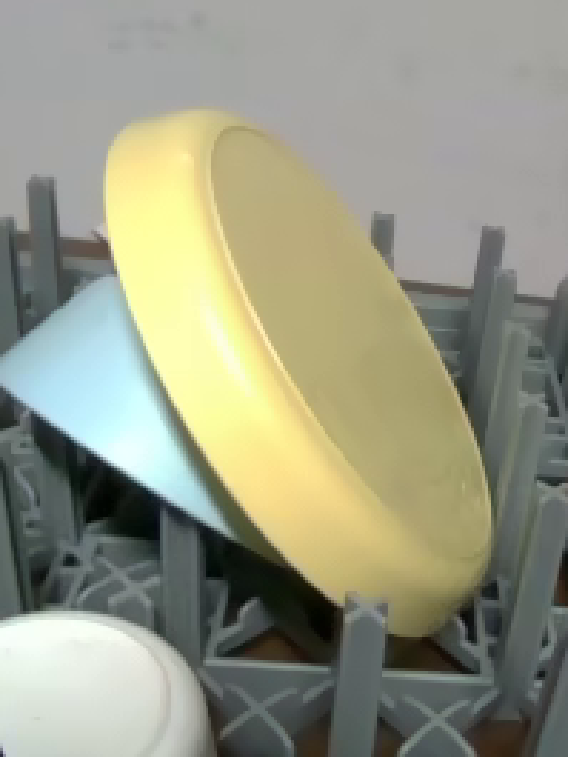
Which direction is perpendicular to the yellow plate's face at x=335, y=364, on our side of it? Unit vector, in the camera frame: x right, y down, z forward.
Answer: (0.78, -0.49, -0.40)
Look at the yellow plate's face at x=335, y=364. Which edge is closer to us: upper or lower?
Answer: The lower edge.
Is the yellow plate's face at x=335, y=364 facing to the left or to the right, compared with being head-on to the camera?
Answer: To the right.
